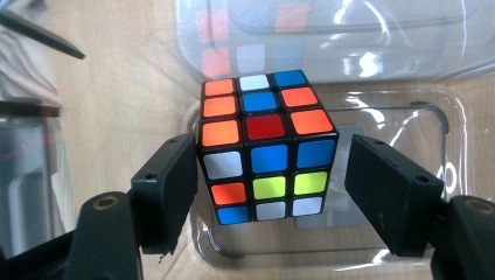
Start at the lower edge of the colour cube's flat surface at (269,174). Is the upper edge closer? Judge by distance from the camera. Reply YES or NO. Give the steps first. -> Normal (right, down, forward): [0.08, 0.63, -0.78]
Result: YES
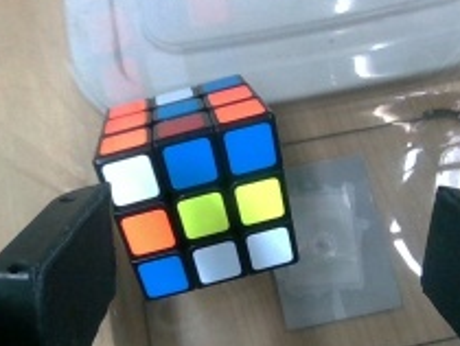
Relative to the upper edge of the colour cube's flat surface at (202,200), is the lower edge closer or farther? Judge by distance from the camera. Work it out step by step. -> Normal (right, down, forward): [0.13, 0.39, -0.91]
Result: farther
